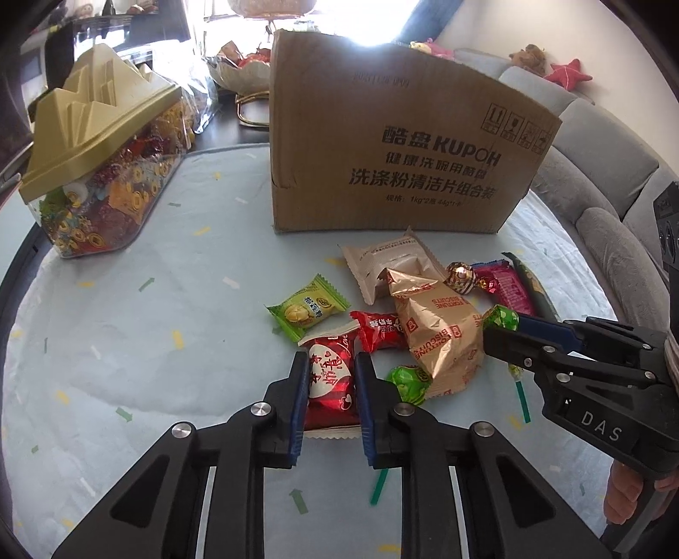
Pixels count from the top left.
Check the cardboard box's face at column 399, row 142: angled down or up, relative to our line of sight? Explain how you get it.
Normal (right, down, forward): (0.17, 0.81, -0.56)
Result: down
